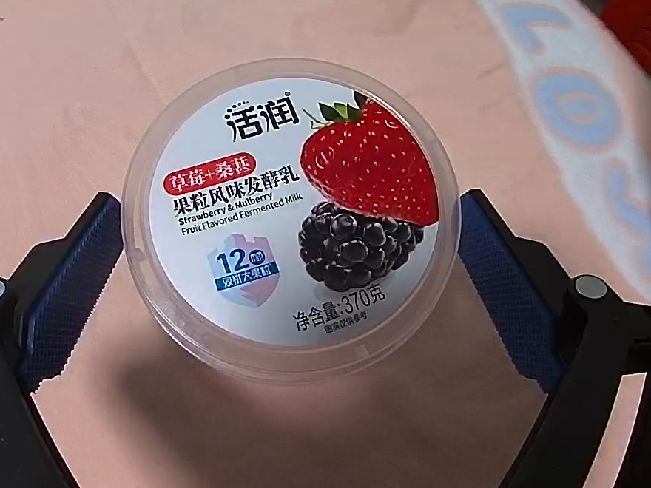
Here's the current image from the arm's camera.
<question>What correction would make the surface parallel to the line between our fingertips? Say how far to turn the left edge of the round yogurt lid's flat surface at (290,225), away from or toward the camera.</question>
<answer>turn it away from the camera by 1 degree</answer>
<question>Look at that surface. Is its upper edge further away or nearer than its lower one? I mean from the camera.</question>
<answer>further away</answer>
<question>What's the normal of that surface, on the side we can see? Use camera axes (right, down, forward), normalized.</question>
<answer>(0.11, -0.22, -0.97)</answer>
